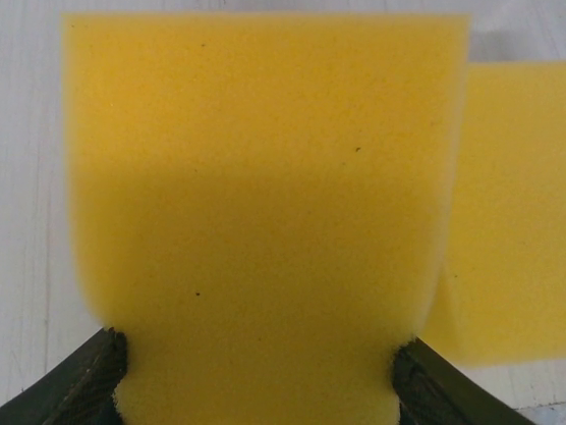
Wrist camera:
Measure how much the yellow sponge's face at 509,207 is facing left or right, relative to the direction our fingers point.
Right by 8°.

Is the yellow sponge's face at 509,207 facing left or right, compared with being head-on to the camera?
Right.

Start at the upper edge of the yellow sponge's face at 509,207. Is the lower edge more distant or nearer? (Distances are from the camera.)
Nearer.

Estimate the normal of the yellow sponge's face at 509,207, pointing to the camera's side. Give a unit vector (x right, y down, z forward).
(0.18, -0.20, -0.96)

